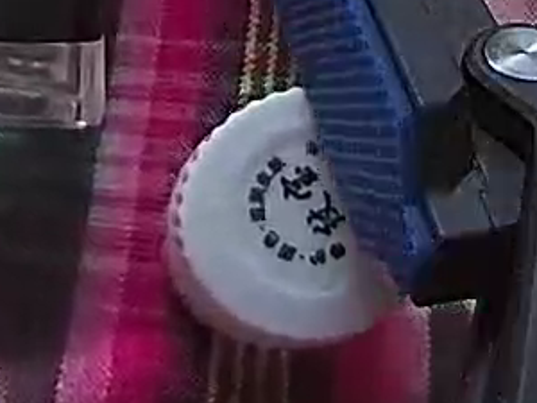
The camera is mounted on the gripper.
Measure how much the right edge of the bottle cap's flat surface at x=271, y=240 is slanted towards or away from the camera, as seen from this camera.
6 degrees away

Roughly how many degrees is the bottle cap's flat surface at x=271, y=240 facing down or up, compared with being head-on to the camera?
4 degrees up

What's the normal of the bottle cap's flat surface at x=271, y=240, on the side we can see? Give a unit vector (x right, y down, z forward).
[0.10, -0.11, -0.99]

